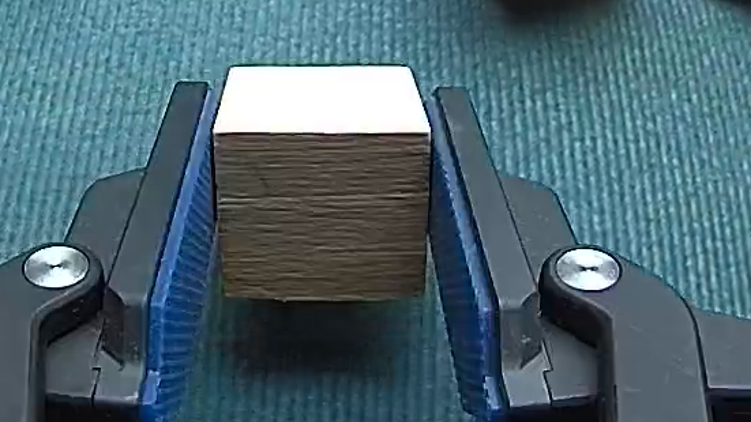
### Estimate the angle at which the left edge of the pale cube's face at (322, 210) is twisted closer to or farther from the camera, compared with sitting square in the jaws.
2 degrees farther from the camera

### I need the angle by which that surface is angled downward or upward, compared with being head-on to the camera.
31 degrees downward

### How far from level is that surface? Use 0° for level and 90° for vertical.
50 degrees

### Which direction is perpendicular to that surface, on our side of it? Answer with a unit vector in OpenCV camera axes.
x=0.04, y=0.52, z=-0.85

